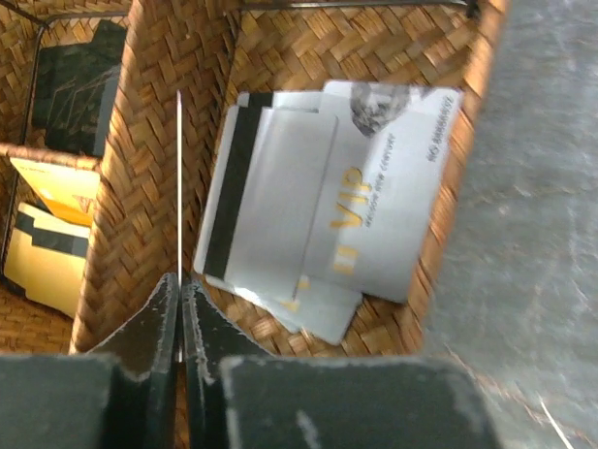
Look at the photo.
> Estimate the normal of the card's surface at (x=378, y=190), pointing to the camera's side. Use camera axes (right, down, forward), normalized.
x=-0.26, y=-0.04, z=-0.96
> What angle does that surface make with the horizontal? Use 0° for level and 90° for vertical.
1°
